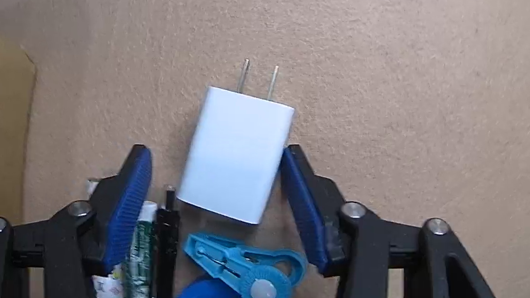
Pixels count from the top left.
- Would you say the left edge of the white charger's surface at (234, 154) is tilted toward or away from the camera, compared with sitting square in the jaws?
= Away
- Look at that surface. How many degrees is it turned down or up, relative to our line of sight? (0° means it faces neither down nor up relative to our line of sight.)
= Up by 1 degree
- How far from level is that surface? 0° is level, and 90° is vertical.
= 2 degrees
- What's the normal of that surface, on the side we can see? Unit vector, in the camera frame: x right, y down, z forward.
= x=-0.03, y=-0.03, z=-1.00
